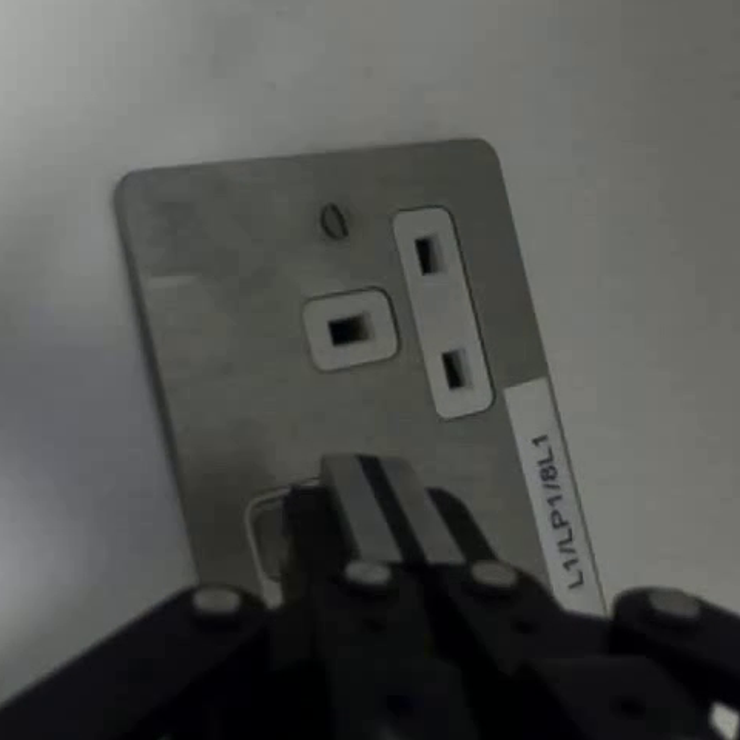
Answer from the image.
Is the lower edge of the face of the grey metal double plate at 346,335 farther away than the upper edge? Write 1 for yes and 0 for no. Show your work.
Normal (right, down, forward): x=0.60, y=-0.16, z=-0.79
Result: 0
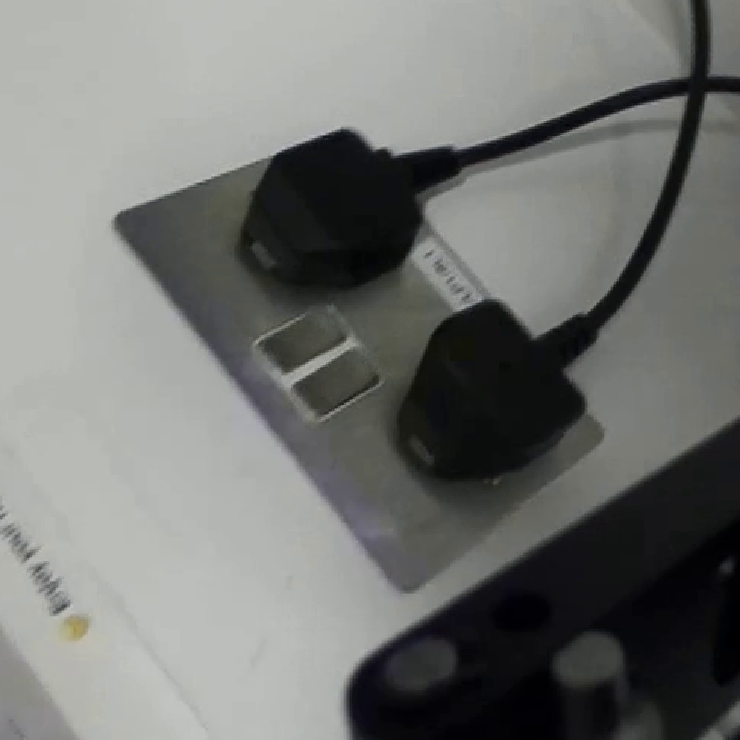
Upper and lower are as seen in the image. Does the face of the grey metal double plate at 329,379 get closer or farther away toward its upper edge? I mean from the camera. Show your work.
Normal (right, down, forward): x=0.20, y=-0.46, z=-0.87
Result: farther away
